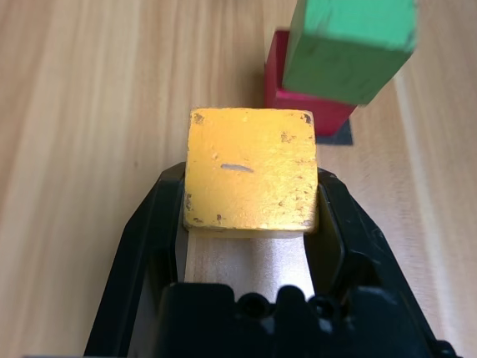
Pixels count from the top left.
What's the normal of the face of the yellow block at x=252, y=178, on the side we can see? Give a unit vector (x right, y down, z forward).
[0.04, -0.29, -0.96]
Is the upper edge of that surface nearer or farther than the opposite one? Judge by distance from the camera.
Farther
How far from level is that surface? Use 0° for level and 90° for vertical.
2 degrees
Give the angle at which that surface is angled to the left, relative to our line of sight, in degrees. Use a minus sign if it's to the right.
-4
